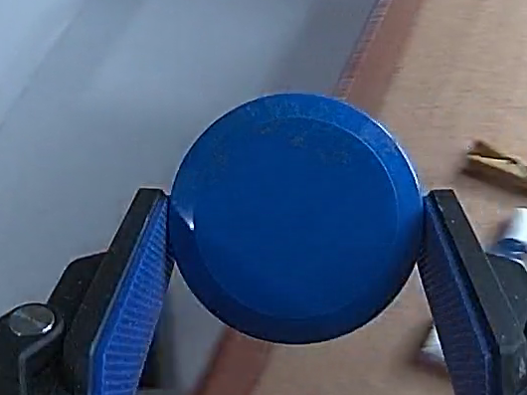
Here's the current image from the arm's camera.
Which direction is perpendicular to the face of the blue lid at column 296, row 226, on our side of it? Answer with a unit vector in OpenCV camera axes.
x=-0.10, y=-0.01, z=-0.99
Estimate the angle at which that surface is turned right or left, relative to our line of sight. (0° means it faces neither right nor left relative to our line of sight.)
Left by 3 degrees
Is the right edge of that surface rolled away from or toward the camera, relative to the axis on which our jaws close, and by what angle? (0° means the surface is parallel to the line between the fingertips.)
Toward by 3 degrees
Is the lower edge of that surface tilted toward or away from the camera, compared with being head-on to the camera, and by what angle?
Away by 2 degrees
